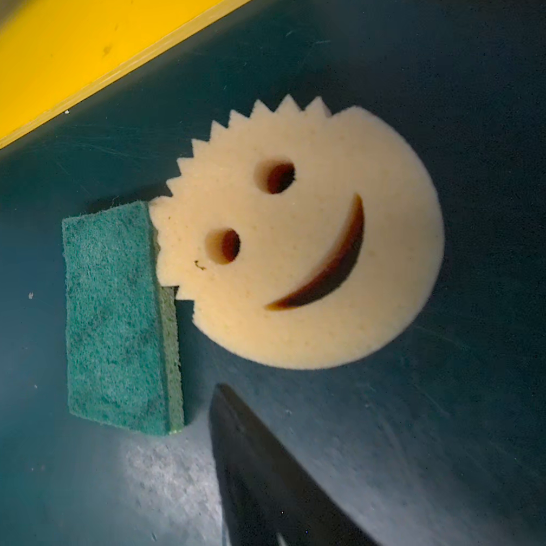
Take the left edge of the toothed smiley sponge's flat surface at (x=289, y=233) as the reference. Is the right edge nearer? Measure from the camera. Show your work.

Normal (right, down, forward): (-0.26, -0.02, -0.96)
Result: Yes

